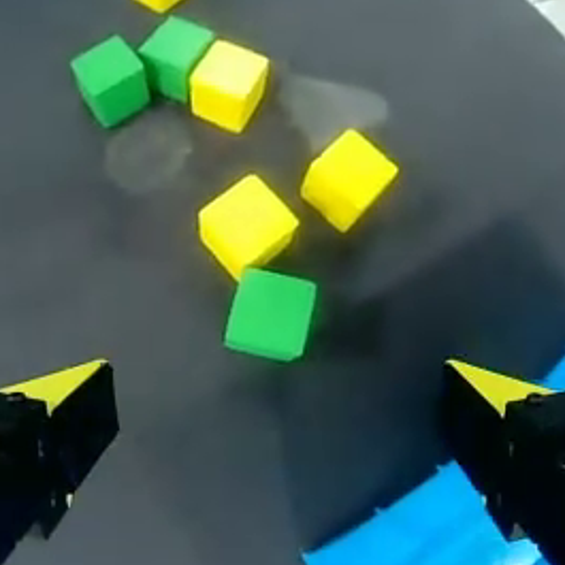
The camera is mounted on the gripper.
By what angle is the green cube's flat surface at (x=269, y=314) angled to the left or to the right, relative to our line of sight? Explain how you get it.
Normal (right, down, forward): [0.12, -0.24, -0.96]
Result: To the right by 5°

